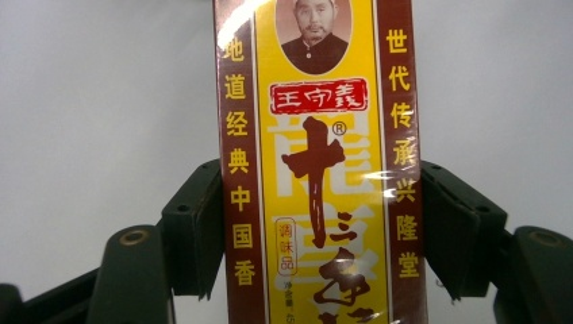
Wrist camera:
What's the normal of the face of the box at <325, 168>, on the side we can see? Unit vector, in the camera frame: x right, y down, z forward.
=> (-0.02, -0.01, -1.00)
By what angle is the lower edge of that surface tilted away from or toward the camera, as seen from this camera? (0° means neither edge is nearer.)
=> 0°
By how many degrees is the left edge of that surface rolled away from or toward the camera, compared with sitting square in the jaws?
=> 1° away from the camera
